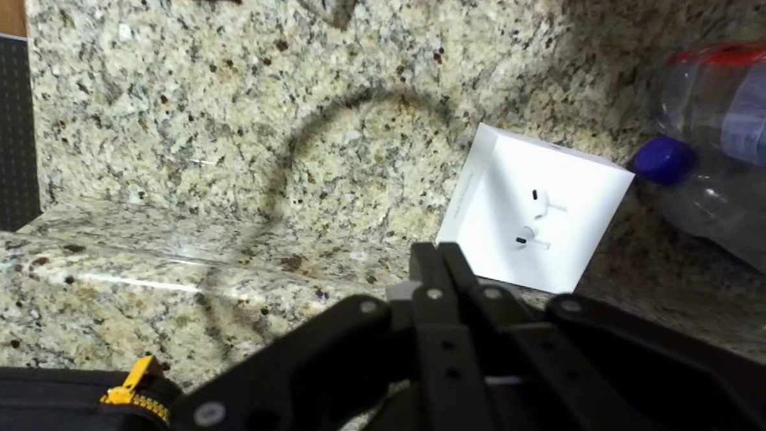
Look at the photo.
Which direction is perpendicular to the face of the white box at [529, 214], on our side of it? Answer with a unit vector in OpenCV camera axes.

(0.05, 0.43, -0.90)

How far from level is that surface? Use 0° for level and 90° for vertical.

4 degrees.

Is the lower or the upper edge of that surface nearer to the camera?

The upper edge.

